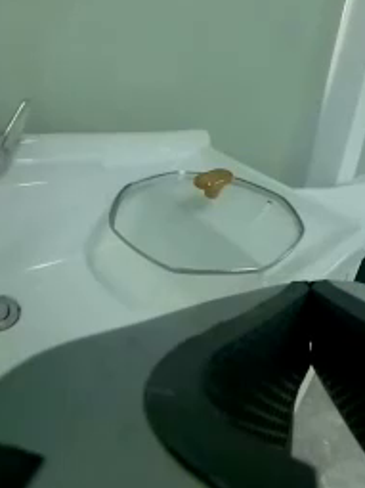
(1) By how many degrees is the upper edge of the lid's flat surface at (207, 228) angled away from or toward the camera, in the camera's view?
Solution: away by 55°
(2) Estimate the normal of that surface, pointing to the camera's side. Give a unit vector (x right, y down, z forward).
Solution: [-0.03, -0.79, -0.61]
